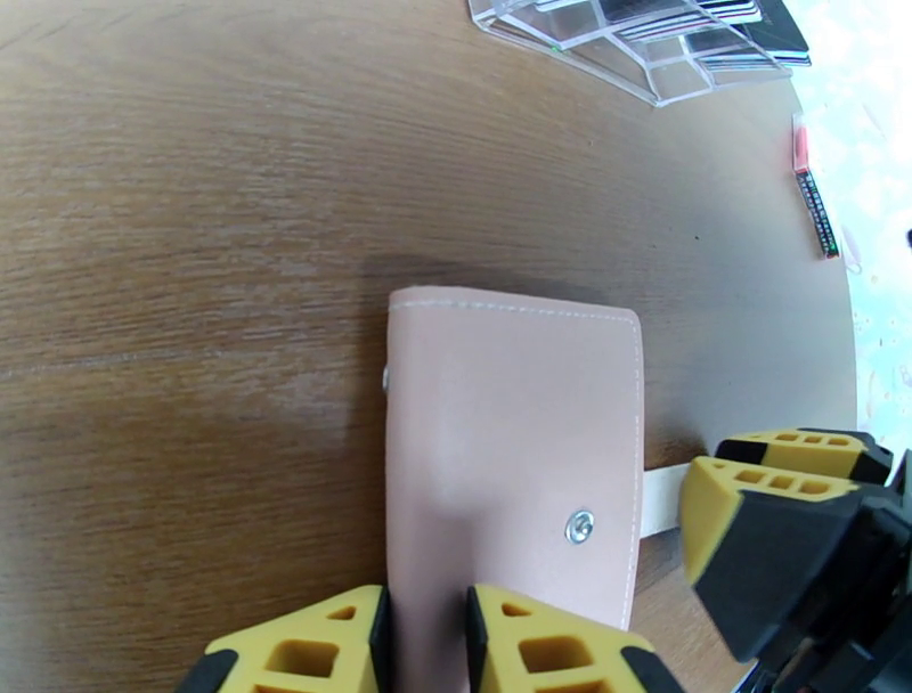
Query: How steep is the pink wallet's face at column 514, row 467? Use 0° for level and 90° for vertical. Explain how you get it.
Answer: Normal (right, down, forward): x=0.47, y=-0.06, z=-0.88
Up: x=0.52, y=-0.08, z=-0.85
Result: 4°
